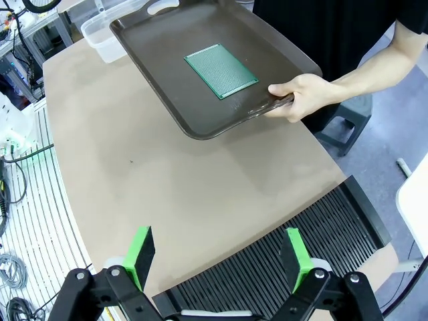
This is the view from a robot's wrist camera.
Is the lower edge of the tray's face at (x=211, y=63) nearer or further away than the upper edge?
Nearer.

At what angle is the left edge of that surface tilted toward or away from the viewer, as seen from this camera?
3° toward the viewer.

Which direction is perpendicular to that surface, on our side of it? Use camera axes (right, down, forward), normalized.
[0.04, -0.40, -0.91]

